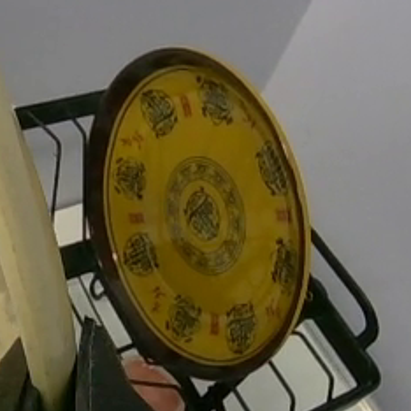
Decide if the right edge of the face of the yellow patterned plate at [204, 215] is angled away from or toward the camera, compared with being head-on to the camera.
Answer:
toward
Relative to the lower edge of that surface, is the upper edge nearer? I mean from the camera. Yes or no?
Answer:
yes
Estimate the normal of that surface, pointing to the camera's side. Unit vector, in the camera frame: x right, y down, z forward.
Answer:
(-0.74, 0.16, -0.65)
